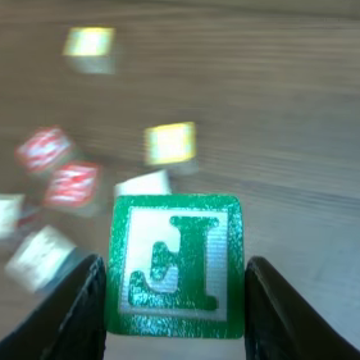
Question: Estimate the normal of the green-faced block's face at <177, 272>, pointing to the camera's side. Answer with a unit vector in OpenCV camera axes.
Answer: x=-0.14, y=-0.25, z=-0.96

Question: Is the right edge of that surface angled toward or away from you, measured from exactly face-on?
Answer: toward me

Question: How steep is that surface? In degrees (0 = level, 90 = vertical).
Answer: 6 degrees

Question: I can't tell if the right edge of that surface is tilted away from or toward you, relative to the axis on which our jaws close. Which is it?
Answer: toward me

